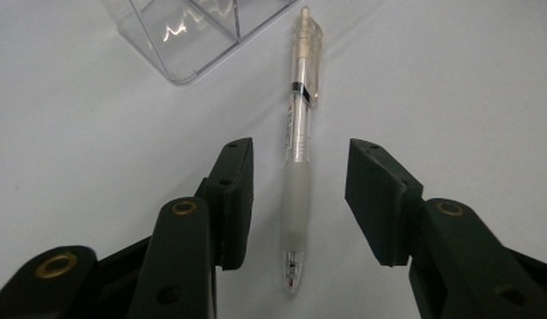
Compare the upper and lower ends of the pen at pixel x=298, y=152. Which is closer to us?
the lower end

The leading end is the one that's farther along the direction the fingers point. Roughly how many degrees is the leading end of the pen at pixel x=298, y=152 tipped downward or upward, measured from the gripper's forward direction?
55 degrees upward

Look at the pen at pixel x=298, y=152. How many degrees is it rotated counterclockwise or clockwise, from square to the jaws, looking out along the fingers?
6 degrees clockwise

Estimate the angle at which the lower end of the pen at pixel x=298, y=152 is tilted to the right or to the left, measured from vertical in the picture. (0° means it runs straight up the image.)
4 degrees to the left

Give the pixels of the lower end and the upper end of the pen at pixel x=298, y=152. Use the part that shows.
x=288, y=294 and x=309, y=7

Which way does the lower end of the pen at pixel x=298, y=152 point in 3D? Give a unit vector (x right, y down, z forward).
[-0.10, 0.95, -0.29]

